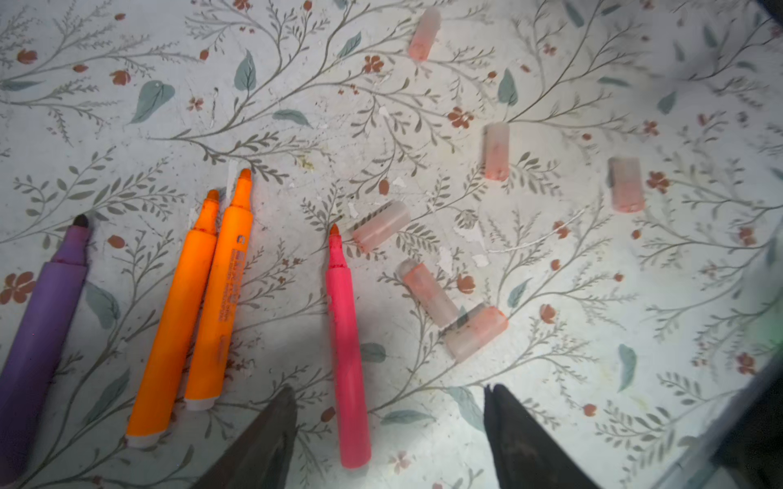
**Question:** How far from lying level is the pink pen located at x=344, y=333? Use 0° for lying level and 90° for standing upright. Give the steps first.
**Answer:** Ends: upper x=332, y=224; lower x=359, y=467
Axis, lower to upper (right, down, forward): x=-0.16, y=-0.96, z=0.22
Up: x=0.12, y=-0.24, z=-0.96
Result: 0 deg

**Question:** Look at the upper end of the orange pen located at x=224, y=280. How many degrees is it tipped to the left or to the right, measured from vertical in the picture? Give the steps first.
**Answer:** Ends: upper x=246, y=168; lower x=199, y=410
Result: 11 deg to the right

